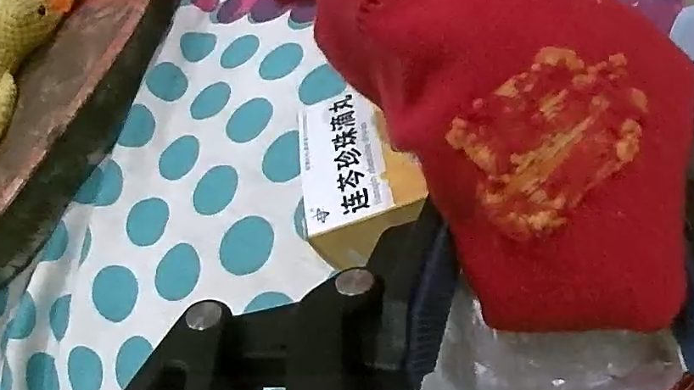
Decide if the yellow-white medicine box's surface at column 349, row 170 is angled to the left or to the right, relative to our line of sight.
left
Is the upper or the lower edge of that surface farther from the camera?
upper
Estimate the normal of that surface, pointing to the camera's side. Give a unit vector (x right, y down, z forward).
x=-0.43, y=-0.49, z=-0.76
